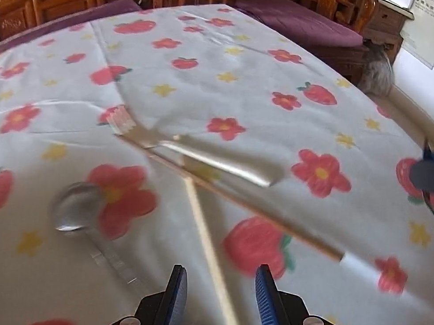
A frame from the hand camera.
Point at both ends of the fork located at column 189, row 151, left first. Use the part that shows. column 105, row 123 and column 272, row 183
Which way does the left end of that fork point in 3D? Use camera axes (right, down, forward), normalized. [-0.91, -0.34, 0.22]
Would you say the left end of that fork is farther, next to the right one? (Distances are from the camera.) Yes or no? yes
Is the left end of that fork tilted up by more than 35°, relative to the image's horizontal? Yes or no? no
